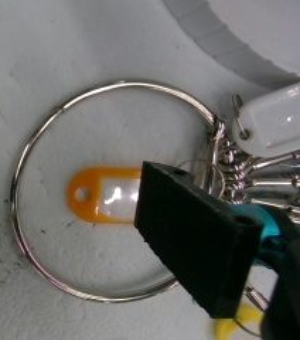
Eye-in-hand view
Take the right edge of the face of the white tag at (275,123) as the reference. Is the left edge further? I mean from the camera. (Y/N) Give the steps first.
Normal (right, down, forward): (0.25, 0.17, -0.95)
Result: N
